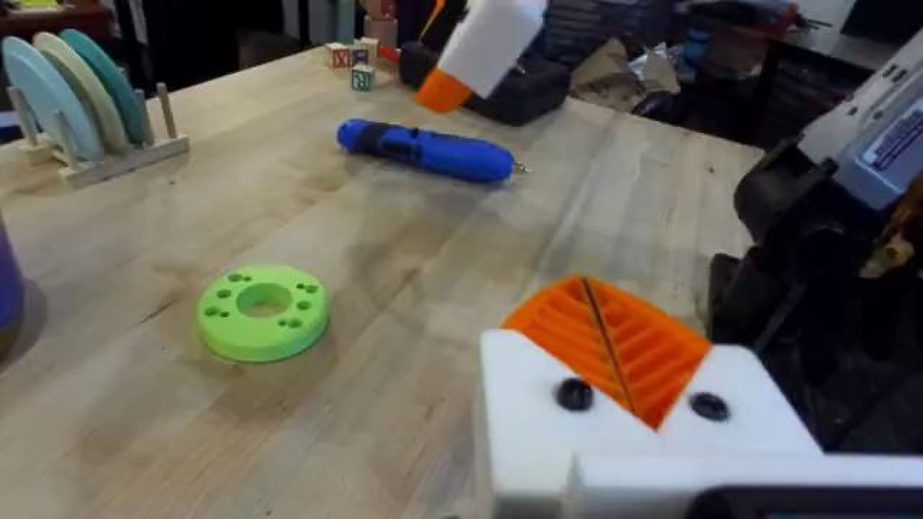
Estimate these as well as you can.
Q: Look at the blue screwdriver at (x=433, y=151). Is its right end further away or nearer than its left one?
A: Nearer
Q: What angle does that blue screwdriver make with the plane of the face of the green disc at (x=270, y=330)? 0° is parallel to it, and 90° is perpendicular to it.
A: 1°
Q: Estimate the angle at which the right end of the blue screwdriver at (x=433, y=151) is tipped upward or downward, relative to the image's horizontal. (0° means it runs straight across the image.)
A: Down by 13°
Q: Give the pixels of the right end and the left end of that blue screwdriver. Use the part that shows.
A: (x=525, y=172) and (x=338, y=130)
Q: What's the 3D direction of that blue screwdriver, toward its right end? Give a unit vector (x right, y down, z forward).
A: (0.96, 0.24, -0.13)
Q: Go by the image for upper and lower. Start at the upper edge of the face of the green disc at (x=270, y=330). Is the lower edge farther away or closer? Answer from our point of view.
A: Closer
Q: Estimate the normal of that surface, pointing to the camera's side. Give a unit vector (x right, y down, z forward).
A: (0.14, -0.79, -0.59)
